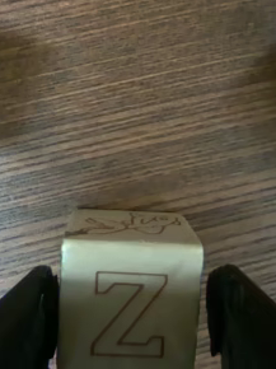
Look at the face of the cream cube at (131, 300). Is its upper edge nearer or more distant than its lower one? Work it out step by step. Normal (right, down, forward): x=0.07, y=0.21, z=-0.98
Result: nearer
